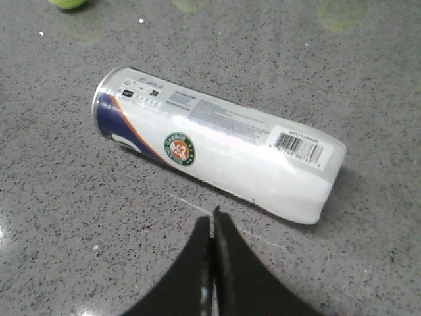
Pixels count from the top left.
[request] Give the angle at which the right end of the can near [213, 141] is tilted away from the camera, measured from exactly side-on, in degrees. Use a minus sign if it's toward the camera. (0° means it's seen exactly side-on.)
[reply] -22
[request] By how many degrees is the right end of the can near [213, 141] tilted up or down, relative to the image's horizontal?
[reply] down by 23 deg
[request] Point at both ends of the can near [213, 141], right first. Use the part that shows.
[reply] [331, 190] and [95, 92]
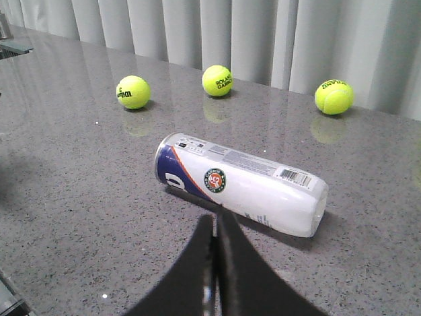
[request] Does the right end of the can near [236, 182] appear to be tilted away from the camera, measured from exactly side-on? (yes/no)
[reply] no
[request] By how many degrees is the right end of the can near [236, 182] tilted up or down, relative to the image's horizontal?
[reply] down by 20 deg
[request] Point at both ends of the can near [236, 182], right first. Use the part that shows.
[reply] [323, 214] and [156, 152]
